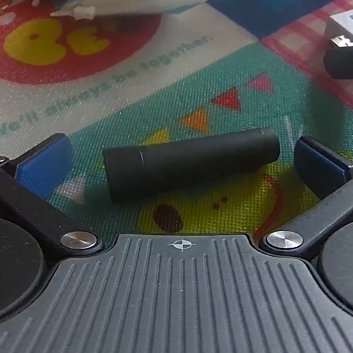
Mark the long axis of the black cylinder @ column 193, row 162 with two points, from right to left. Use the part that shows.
column 278, row 142 and column 106, row 176
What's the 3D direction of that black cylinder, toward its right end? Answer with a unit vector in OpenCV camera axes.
x=0.93, y=-0.19, z=0.31
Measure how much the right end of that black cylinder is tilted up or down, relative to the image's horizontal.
up by 11°
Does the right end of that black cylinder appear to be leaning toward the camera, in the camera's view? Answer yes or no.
no
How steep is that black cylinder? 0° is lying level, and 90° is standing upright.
9°
